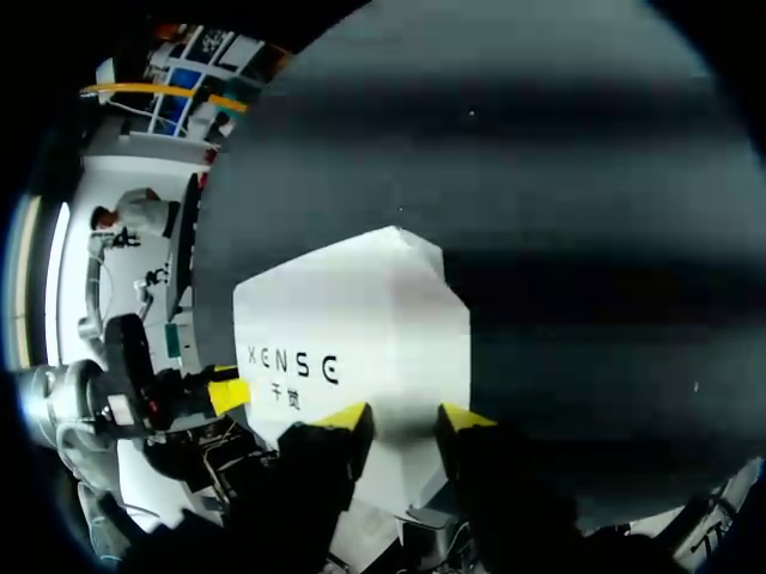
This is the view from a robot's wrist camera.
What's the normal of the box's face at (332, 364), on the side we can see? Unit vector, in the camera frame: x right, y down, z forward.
(-0.60, 0.01, -0.80)
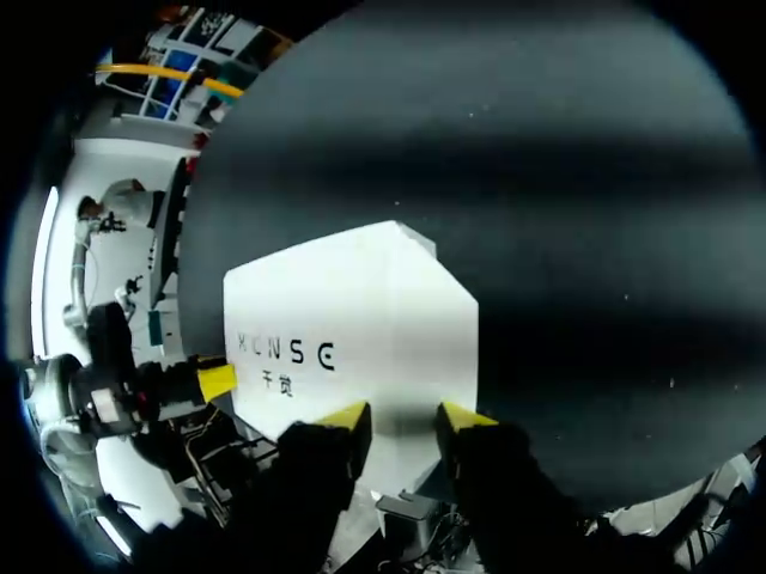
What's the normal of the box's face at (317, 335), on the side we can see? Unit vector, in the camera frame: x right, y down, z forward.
(-0.53, -0.06, -0.84)
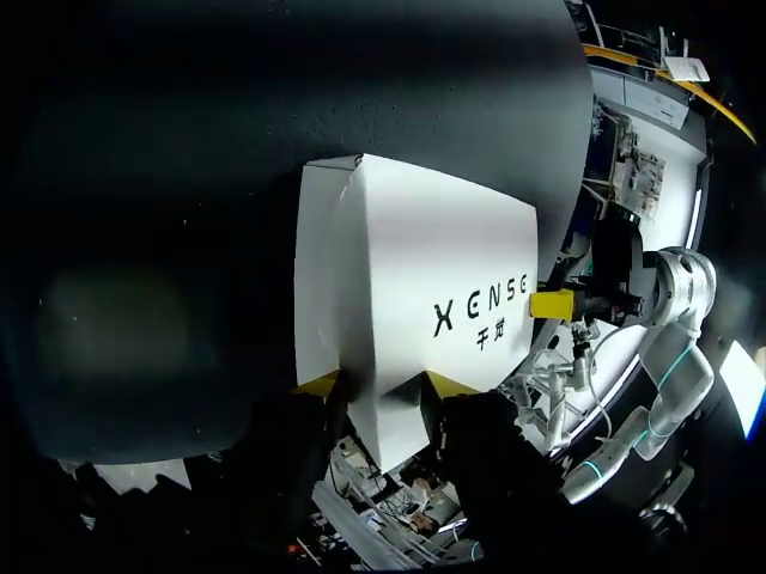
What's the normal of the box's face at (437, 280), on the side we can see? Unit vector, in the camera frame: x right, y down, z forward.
(0.65, 0.14, -0.75)
